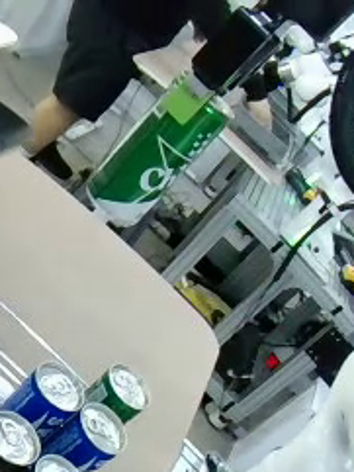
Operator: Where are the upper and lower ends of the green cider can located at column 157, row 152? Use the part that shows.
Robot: column 213, row 92 and column 100, row 213
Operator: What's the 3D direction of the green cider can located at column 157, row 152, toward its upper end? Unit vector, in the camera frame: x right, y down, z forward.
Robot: x=0.62, y=-0.55, z=-0.55
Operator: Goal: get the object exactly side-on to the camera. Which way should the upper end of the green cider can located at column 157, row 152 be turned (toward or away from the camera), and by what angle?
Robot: Turn it away from the camera by 30°.
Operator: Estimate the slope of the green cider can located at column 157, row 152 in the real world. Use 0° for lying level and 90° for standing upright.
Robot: 79°.
